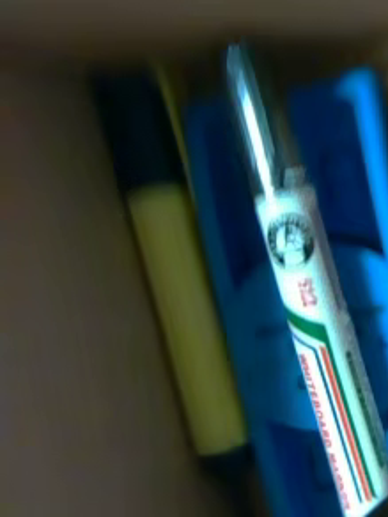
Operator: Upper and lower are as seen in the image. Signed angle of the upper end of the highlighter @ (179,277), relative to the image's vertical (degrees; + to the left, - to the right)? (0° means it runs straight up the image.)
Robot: 15
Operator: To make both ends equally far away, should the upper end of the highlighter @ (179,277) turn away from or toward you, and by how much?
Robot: Turn it away from me by 4 degrees
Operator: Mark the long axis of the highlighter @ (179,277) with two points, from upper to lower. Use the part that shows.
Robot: (126,71) and (232,479)
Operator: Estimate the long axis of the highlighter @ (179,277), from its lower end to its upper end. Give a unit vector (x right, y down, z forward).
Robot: (-0.24, -0.97, -0.04)
